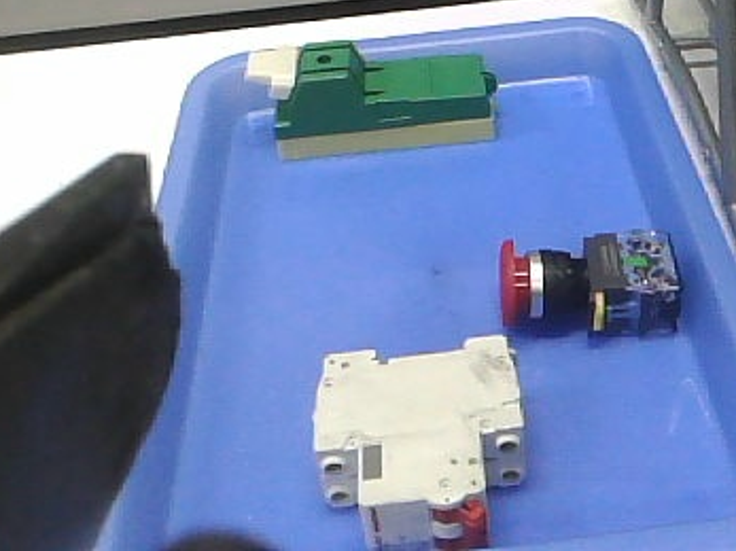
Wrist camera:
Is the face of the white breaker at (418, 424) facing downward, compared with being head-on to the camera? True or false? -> false
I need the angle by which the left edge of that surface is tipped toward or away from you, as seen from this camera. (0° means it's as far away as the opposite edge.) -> 6 degrees away
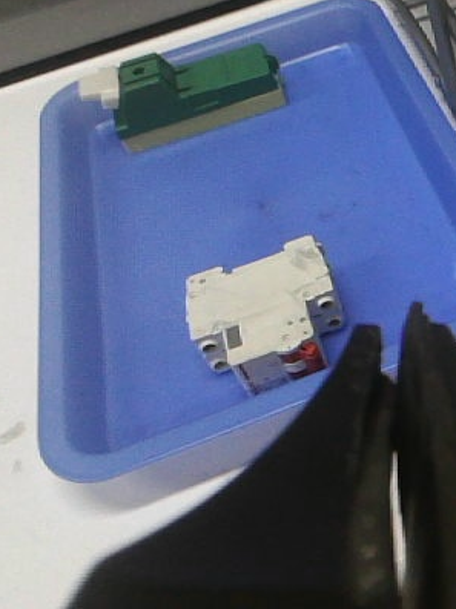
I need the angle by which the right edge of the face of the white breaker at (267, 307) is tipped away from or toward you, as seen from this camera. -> 20 degrees toward
